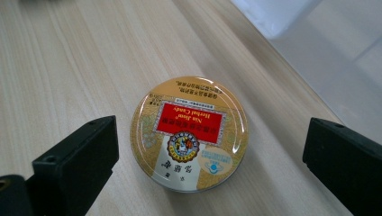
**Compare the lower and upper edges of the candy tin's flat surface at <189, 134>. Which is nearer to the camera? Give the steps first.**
Normal (right, down, forward): (-0.05, -0.38, -0.92)
Result: Lower.

